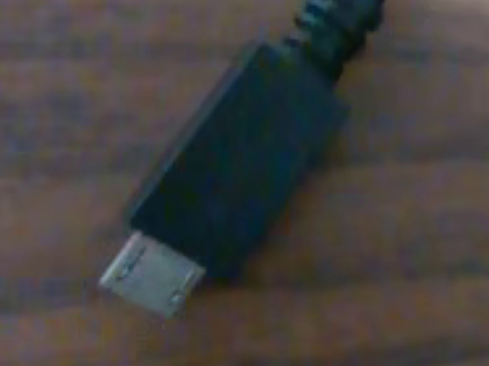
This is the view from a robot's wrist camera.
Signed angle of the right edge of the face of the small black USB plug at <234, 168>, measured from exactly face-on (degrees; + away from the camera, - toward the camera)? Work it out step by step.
Normal (right, down, forward): [0.08, -0.02, -1.00]
Result: 4
